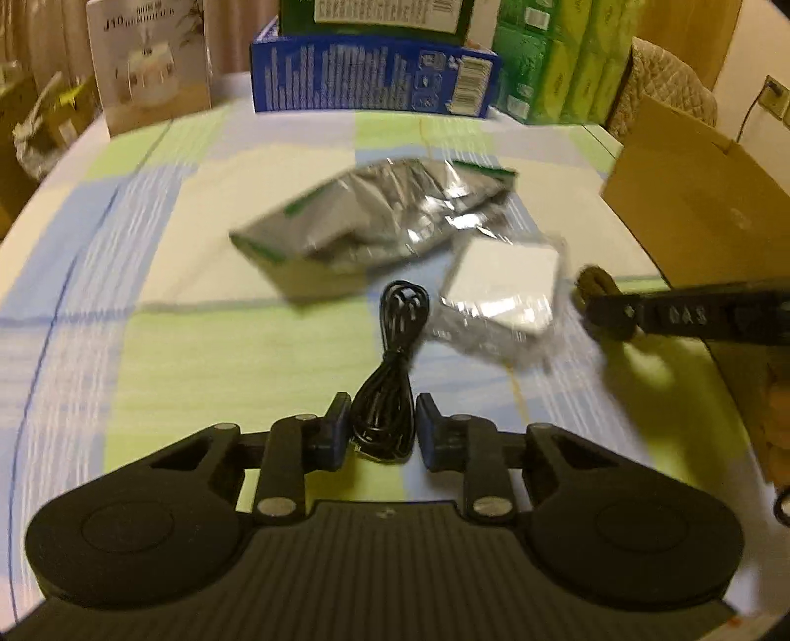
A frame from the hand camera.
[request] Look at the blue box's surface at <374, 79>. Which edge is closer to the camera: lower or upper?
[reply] upper
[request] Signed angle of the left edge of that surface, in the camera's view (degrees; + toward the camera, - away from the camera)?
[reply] 8
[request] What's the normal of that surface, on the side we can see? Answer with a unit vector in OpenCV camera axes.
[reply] [0.18, 0.80, -0.57]
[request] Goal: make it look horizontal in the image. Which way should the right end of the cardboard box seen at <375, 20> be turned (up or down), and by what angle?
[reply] turn it 1° up
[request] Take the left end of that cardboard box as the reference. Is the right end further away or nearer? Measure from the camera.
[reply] further away
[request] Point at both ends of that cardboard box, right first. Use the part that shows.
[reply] <471, 28> and <279, 24>
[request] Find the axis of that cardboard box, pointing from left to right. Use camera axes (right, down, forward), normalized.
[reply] [0.98, -0.10, 0.17]
